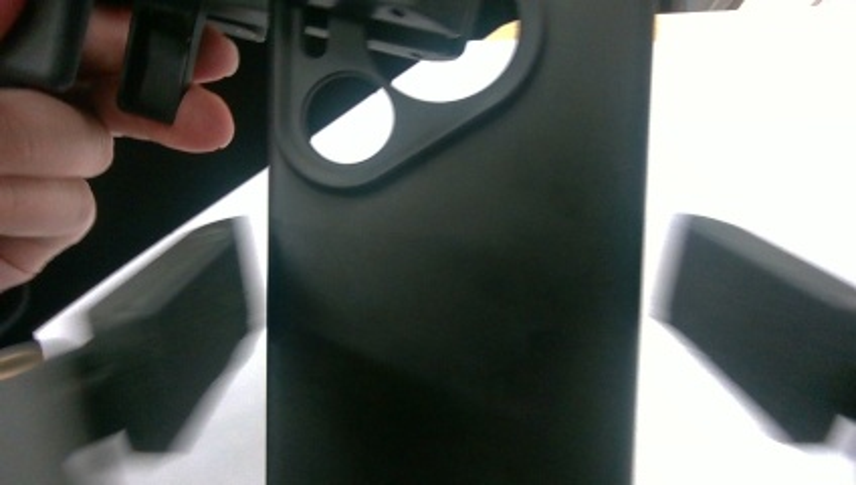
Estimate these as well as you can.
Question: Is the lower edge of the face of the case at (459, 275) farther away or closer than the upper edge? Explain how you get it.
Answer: Normal (right, down, forward): [-0.19, 0.09, -0.98]
Result: farther away

